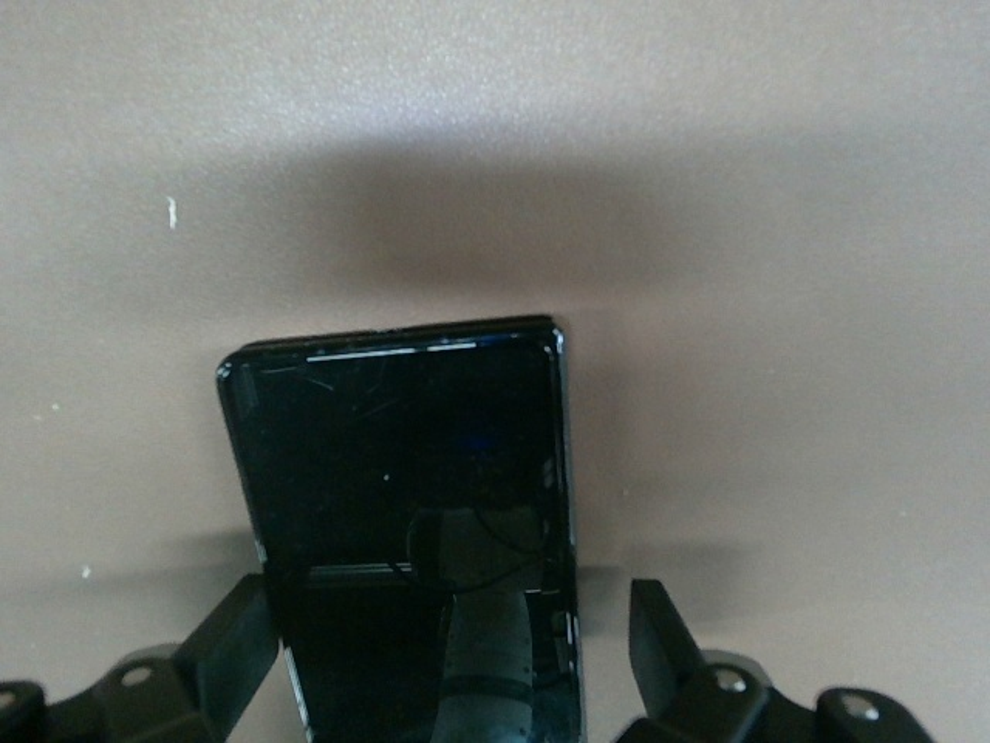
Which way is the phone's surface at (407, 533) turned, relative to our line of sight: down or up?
Down
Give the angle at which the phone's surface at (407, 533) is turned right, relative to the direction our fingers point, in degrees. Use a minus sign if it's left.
0
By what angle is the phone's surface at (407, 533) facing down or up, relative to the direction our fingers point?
Down by 11 degrees
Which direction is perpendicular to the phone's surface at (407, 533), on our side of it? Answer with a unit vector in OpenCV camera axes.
x=0.01, y=0.29, z=-0.96
